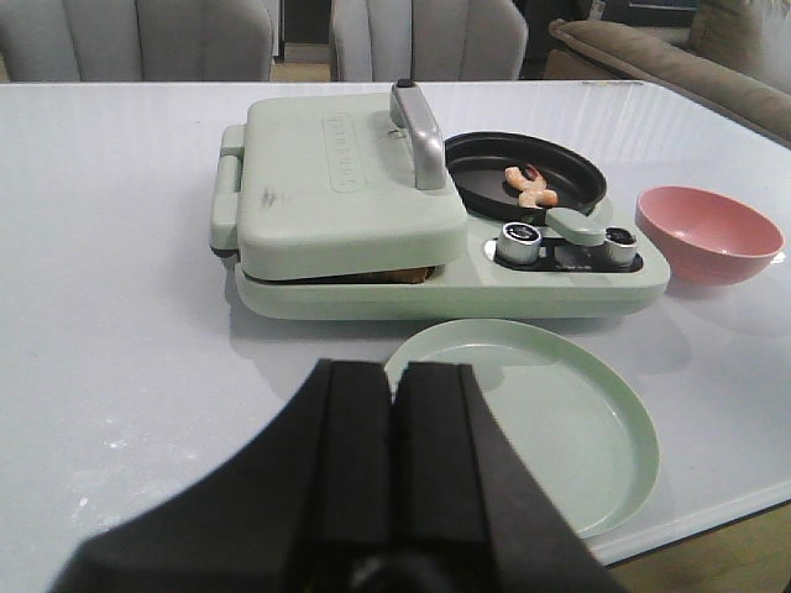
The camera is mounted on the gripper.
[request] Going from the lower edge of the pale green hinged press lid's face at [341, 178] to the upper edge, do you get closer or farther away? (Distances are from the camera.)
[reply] farther away
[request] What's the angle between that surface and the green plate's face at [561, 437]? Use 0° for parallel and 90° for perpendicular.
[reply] 6°
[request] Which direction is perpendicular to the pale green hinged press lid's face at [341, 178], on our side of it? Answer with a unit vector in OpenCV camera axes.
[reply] [-0.01, -0.76, -0.65]
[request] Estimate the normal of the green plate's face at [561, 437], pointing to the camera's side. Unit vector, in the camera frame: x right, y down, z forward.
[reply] [0.10, -0.78, -0.62]
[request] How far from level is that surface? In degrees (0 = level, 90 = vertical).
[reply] 2°
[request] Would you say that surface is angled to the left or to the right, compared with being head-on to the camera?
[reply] to the right
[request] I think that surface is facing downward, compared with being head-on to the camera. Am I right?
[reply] no
